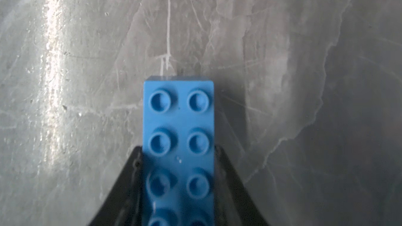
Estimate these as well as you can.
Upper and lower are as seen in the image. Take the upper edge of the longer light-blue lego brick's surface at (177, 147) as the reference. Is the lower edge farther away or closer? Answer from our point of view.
farther away
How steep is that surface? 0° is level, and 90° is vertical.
5 degrees
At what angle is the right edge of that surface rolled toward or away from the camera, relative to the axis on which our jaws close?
toward by 2 degrees
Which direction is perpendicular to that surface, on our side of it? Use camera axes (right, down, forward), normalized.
(0.10, 0.22, -0.97)
